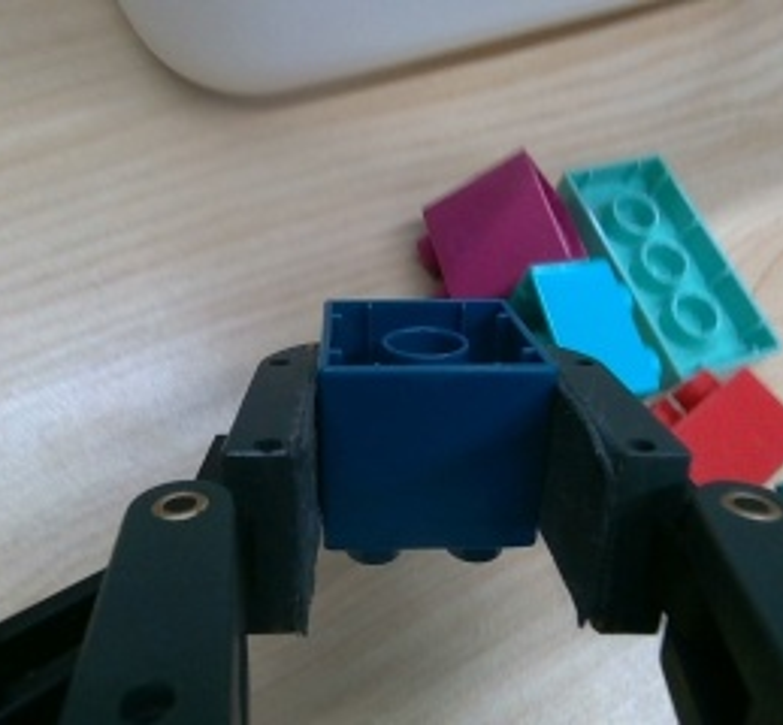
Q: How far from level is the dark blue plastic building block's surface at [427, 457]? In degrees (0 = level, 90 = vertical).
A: 41 degrees
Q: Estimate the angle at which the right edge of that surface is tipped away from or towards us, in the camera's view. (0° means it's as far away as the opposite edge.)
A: away from us by 7 degrees
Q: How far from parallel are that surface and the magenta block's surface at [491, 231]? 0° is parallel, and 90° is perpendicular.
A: 46 degrees
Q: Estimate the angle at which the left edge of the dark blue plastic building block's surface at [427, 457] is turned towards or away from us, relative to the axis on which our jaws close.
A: towards us by 1 degree
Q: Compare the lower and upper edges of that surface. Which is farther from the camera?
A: the lower edge
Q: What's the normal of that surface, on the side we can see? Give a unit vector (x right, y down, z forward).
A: [0.07, 0.27, -0.96]
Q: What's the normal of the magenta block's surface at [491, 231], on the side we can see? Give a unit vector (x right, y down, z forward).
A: [-0.52, -0.21, -0.83]
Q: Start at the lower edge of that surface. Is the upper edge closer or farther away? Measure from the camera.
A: farther away
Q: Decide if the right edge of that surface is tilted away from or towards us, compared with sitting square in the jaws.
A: towards us
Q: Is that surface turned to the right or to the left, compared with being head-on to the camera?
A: to the left
